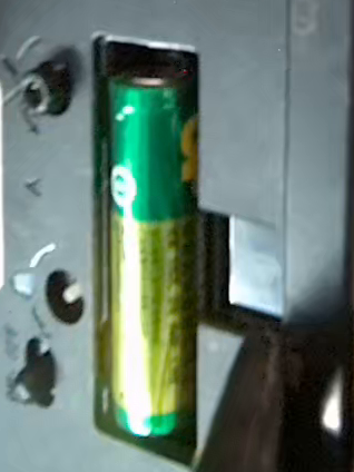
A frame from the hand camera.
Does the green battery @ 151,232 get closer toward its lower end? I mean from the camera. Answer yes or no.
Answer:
no
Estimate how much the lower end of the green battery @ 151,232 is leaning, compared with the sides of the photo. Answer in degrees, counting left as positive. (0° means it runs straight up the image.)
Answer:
-1
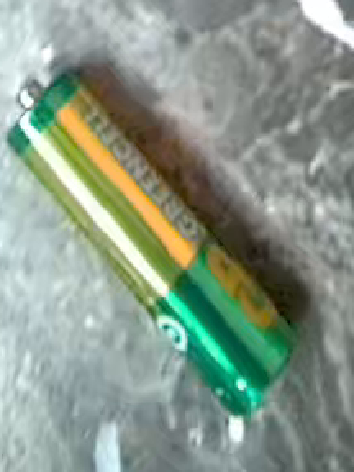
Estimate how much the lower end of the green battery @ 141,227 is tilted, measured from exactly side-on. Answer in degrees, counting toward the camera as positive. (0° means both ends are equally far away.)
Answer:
-7
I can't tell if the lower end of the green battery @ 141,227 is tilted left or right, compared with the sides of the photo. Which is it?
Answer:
right
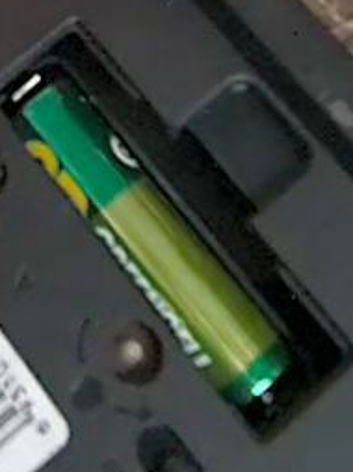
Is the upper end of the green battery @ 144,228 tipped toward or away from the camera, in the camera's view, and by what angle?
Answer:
6° away
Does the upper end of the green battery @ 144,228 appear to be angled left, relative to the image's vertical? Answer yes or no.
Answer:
yes
